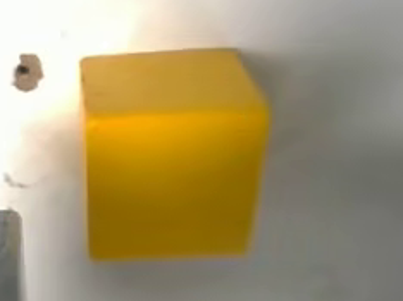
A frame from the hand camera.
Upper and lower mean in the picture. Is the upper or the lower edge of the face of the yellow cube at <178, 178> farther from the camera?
lower

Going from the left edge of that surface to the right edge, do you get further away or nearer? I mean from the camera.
further away

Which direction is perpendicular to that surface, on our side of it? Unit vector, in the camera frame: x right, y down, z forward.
(0.19, 0.45, -0.87)

